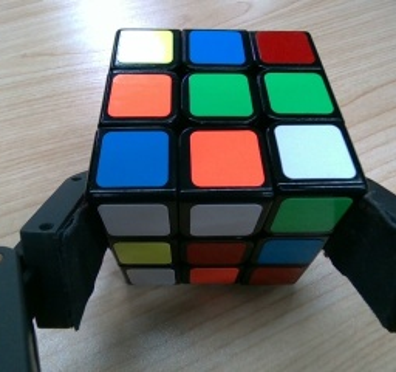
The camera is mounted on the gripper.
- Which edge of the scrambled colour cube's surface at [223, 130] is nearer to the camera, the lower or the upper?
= the lower edge
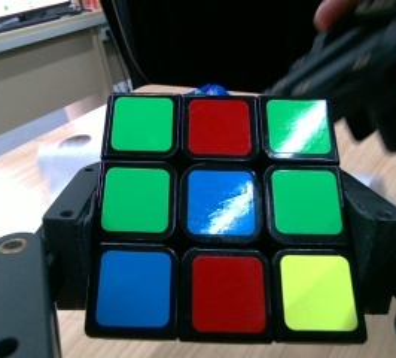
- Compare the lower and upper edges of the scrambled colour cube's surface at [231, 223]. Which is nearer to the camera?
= the lower edge
